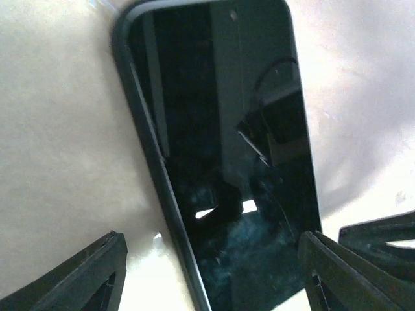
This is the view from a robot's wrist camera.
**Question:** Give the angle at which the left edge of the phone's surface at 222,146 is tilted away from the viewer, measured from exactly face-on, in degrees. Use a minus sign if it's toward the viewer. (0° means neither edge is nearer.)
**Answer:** -36

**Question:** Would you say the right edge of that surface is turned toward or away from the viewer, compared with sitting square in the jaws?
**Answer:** Away from the viewer.

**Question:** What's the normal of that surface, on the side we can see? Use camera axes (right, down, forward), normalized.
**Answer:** x=0.53, y=0.08, z=-0.84

